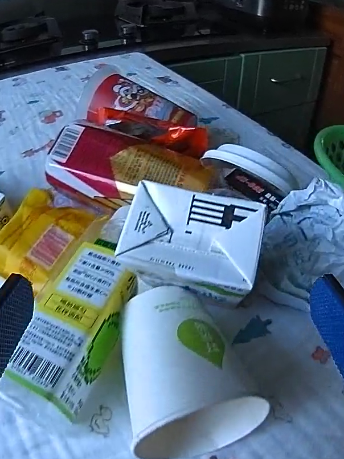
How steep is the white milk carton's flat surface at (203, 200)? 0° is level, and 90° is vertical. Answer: 30 deg
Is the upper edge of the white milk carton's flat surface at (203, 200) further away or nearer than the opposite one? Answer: further away
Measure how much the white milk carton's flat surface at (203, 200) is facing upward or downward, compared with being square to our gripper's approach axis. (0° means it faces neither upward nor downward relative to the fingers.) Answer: 40 deg up
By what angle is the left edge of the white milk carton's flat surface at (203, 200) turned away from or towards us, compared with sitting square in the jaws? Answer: 8 deg away
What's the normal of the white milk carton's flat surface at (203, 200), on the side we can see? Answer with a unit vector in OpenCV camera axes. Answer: x=-0.12, y=-0.28, z=-0.95
